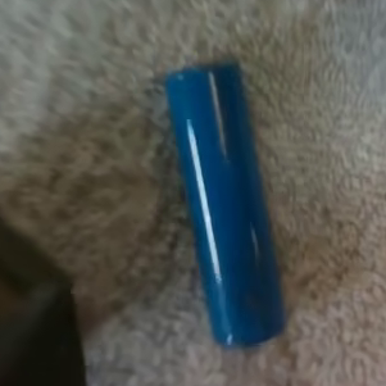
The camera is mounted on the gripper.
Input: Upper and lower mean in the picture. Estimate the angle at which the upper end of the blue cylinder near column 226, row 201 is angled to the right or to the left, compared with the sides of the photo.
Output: 11° left
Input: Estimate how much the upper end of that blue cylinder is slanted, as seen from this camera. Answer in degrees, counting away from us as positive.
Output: -7
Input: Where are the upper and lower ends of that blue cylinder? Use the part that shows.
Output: column 200, row 66 and column 253, row 345
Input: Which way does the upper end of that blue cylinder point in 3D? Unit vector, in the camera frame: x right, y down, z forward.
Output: (-0.19, -0.98, -0.11)
